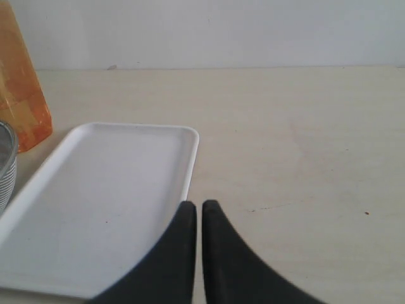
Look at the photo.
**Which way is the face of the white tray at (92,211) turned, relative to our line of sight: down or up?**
Up.

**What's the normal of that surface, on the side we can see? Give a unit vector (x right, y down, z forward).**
[-0.02, -0.79, -0.62]

